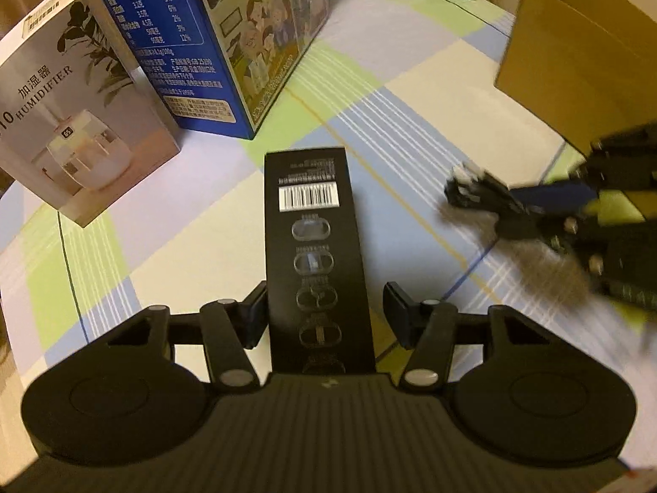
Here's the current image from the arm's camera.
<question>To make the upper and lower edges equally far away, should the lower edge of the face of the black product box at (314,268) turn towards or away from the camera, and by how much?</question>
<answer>turn it away from the camera by 16 degrees</answer>
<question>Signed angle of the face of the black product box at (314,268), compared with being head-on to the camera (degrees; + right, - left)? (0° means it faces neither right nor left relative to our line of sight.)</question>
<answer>-5</answer>
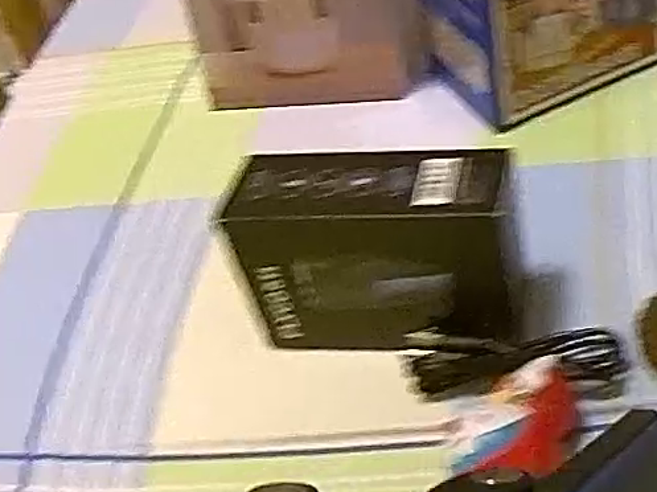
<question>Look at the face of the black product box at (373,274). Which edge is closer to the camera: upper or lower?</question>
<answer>upper</answer>
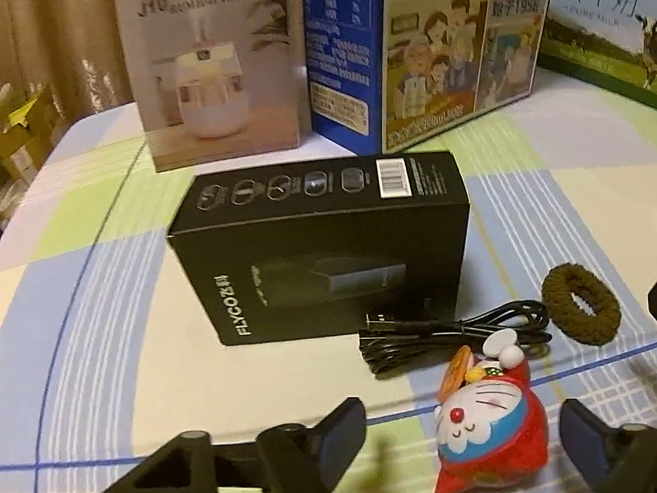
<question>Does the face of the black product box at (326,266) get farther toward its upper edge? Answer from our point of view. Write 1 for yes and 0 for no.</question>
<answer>0</answer>
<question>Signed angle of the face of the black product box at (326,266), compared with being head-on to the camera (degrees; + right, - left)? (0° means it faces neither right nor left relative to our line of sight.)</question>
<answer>1</answer>
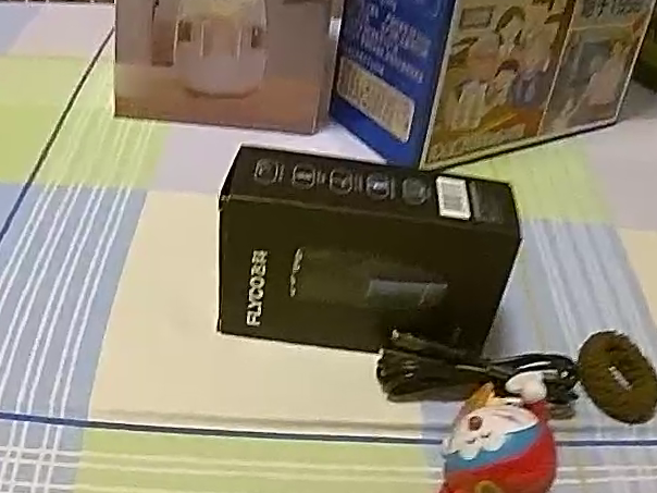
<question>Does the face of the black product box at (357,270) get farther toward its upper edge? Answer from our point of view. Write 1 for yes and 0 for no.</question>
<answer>0</answer>
